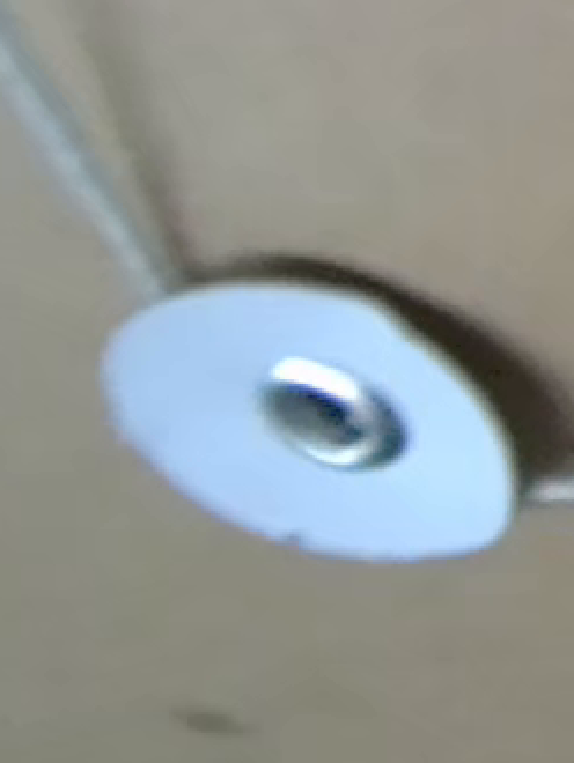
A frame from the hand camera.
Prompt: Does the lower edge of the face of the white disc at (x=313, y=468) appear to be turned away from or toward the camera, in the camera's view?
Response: away from the camera

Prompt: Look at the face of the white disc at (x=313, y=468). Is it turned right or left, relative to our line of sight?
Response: left

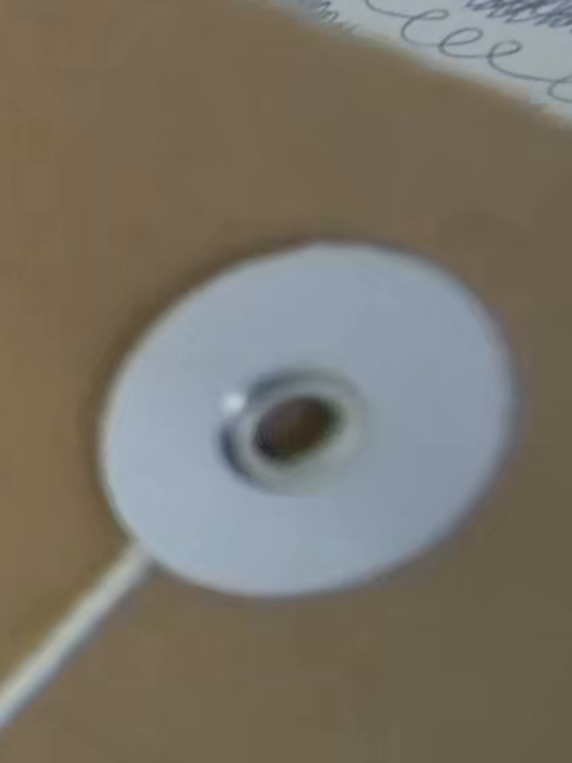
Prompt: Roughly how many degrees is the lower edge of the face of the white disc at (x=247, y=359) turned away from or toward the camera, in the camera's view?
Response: away from the camera by 20 degrees

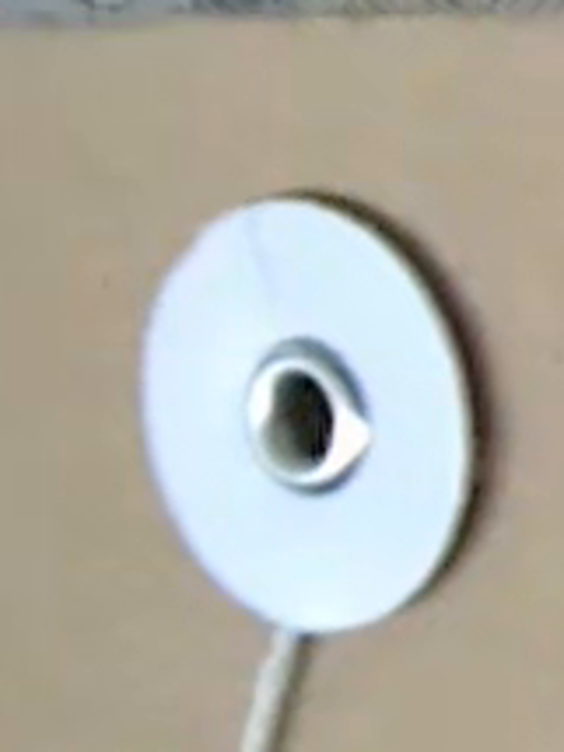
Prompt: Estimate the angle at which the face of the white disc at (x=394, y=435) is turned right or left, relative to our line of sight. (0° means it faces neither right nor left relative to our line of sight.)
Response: left by 48 degrees

